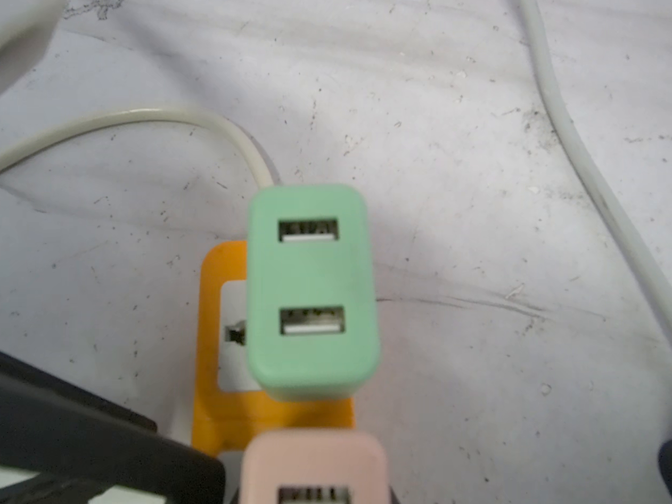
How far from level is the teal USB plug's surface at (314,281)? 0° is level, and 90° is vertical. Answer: 1 degree
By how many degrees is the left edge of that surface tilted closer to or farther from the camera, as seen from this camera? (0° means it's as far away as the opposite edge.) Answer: 0 degrees
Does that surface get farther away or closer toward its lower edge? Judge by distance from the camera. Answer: closer
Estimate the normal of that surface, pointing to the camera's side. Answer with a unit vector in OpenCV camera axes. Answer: (0.06, -0.43, -0.90)
